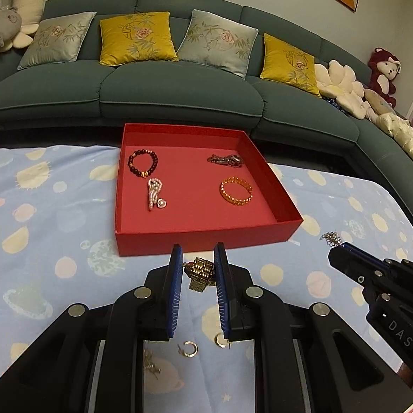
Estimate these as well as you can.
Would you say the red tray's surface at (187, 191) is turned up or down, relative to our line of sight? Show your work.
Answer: Normal (right, down, forward): (0.22, -0.66, -0.72)
Result: Up
